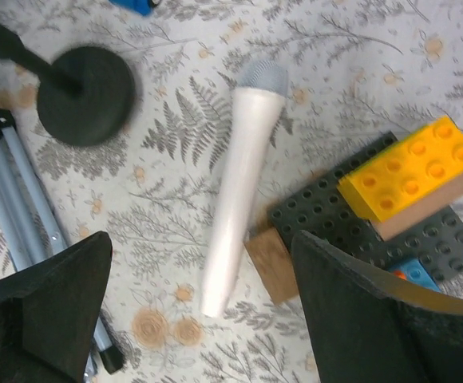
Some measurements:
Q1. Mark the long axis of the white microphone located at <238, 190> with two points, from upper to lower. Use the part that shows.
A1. <266, 60> and <209, 316>

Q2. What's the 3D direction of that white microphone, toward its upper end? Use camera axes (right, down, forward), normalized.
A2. [0.21, -0.97, -0.08]

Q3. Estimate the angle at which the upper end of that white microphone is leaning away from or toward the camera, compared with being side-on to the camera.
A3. 5 deg toward the camera

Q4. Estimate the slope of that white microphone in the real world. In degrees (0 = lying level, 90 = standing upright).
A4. 5 deg

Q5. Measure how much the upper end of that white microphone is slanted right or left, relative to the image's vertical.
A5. 13 deg right

